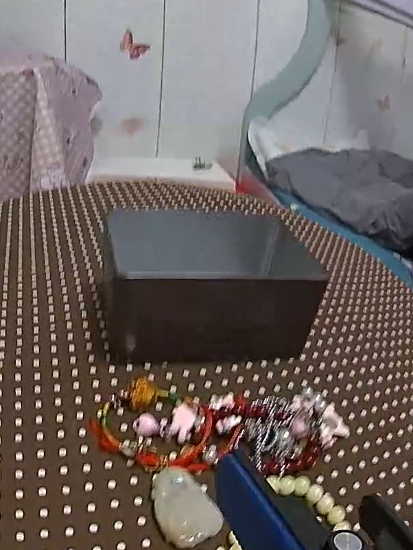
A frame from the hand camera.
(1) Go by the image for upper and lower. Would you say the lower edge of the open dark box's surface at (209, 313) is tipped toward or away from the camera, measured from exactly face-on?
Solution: away from the camera
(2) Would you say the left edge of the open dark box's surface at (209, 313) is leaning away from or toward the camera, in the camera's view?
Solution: toward the camera
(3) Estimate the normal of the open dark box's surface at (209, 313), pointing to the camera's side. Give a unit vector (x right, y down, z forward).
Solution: [0.27, 0.52, -0.81]
